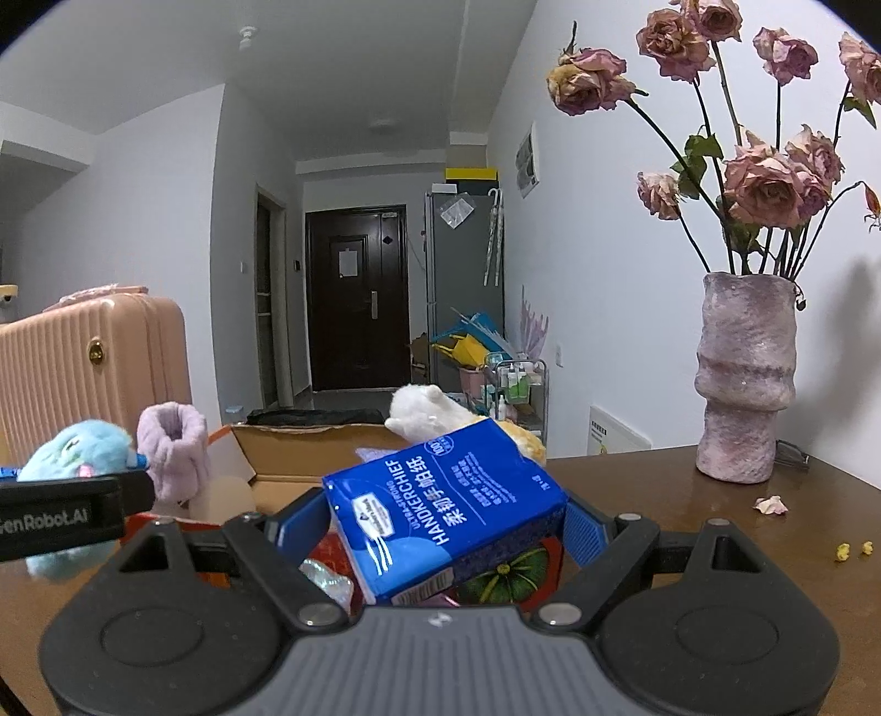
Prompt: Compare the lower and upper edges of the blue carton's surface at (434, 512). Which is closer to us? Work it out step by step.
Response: Normal (right, down, forward): [-0.01, -0.85, -0.53]
Result: lower

